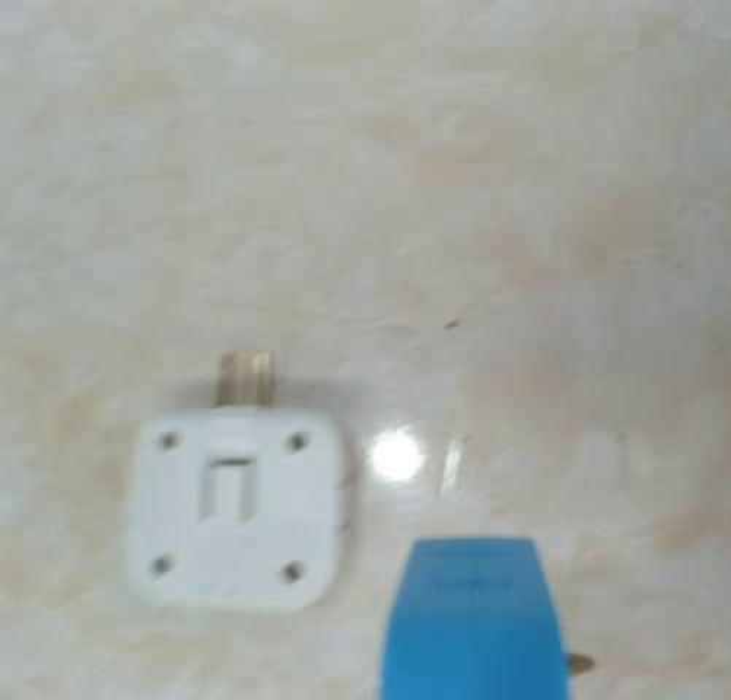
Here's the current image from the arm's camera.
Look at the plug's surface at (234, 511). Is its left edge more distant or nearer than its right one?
More distant
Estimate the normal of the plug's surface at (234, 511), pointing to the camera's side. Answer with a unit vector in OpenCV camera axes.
(-0.24, -0.24, -0.94)
